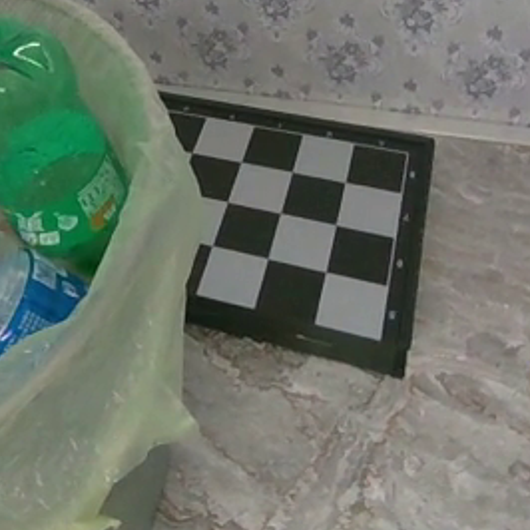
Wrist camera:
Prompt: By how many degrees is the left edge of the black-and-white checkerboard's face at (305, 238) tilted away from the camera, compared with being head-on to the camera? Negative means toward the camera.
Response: -2

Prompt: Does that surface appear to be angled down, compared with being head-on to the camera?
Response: no

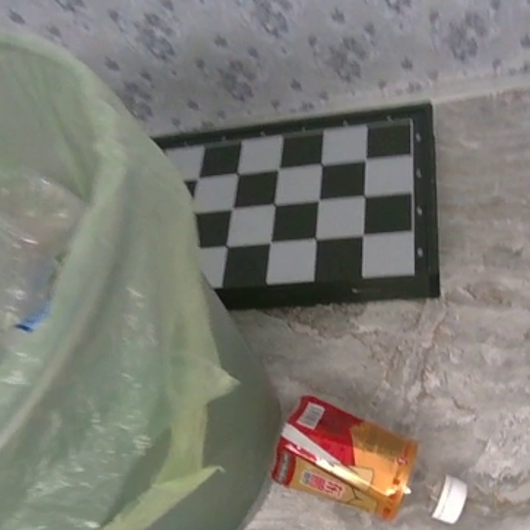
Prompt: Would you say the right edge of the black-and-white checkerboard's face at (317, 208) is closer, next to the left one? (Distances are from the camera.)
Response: yes

